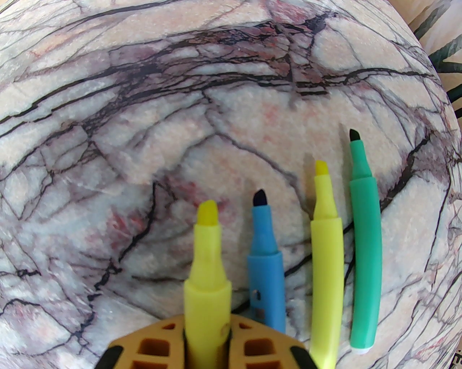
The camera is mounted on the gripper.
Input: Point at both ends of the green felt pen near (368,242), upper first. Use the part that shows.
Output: (351,129) and (359,354)
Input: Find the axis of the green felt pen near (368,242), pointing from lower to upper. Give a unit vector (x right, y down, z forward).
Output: [-0.08, -0.98, 0.18]
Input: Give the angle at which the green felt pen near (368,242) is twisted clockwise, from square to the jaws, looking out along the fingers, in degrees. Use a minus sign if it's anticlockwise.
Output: -4
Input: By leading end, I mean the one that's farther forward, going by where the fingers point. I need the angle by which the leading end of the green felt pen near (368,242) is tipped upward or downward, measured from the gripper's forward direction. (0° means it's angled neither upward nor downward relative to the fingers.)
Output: Up by 53°
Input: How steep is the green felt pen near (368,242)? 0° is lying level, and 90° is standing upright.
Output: 2°
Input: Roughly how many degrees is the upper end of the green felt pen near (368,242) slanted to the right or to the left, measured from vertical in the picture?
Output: Left by 2°
